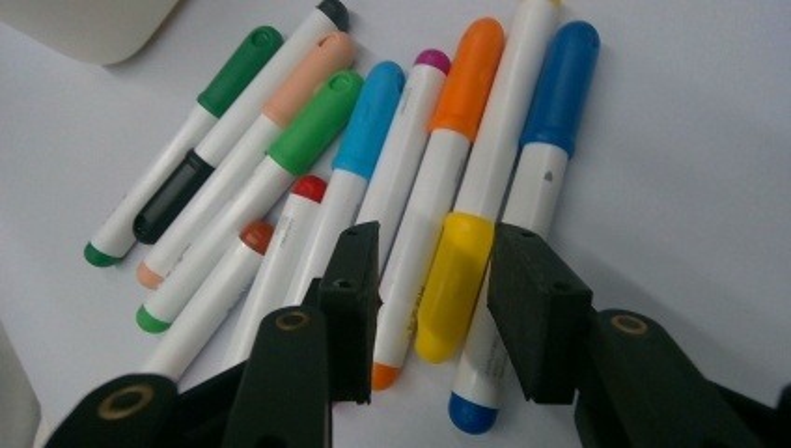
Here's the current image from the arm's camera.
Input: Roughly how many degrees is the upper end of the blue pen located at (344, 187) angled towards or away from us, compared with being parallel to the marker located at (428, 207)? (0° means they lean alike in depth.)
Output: 1° towards us
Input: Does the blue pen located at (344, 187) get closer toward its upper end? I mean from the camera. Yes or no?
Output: no
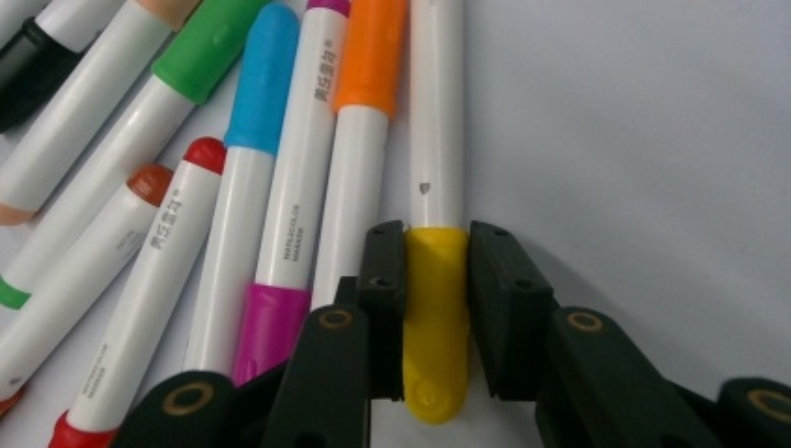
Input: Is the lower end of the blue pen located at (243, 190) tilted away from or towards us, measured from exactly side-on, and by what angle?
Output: 10° towards us
